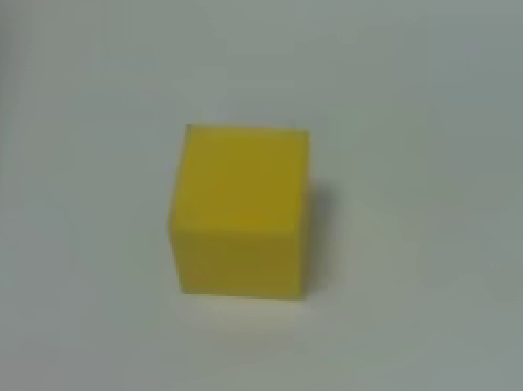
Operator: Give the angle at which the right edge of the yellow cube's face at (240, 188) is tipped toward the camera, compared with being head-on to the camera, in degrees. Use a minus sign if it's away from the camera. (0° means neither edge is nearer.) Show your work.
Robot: Normal (right, down, forward): [-0.03, -0.53, -0.85]
Result: 3
